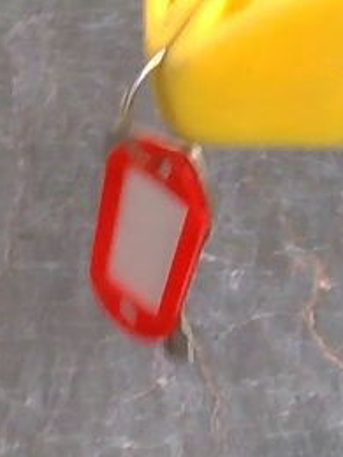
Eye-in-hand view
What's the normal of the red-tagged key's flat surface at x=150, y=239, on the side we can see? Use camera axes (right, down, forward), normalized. x=-0.52, y=0.40, z=-0.75
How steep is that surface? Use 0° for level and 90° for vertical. 79 degrees.
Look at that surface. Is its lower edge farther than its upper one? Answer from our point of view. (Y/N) Y
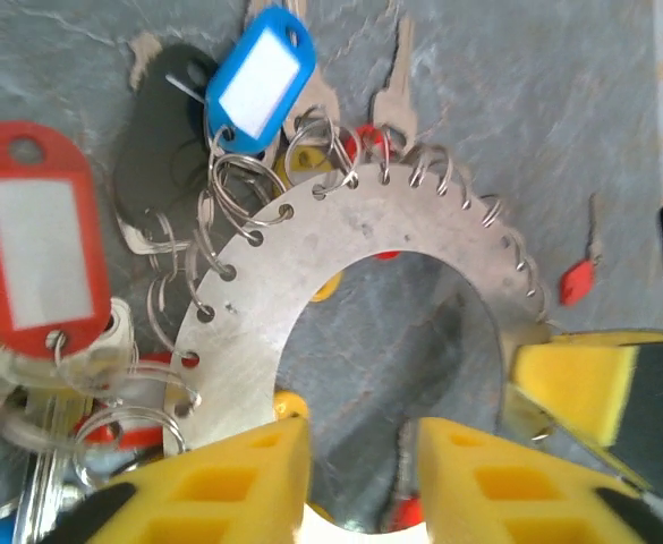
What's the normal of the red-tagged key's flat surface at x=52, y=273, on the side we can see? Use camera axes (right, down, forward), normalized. x=0.63, y=0.01, z=-0.78
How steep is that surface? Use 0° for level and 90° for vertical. 3 degrees.
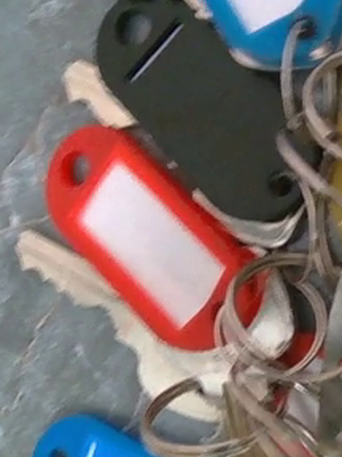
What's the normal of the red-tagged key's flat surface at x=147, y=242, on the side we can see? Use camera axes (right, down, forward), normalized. x=-0.55, y=-0.01, z=-0.84
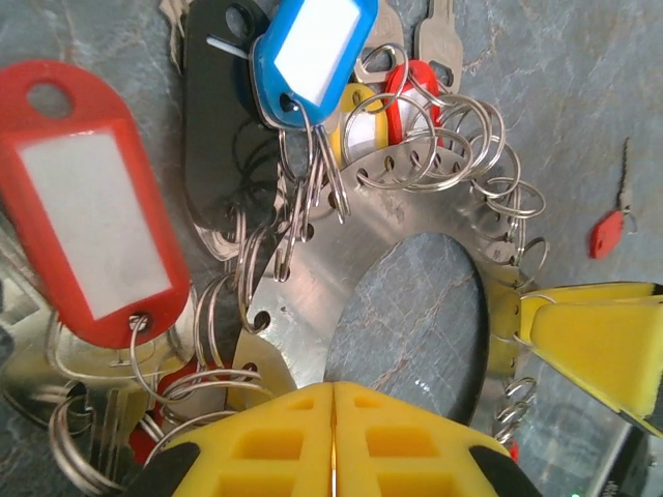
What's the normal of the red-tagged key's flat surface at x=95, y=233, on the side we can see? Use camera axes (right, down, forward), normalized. x=0.65, y=0.11, z=-0.75
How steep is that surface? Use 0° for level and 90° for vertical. 0 degrees.
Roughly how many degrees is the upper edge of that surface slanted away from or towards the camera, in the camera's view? Towards the camera by 5 degrees.
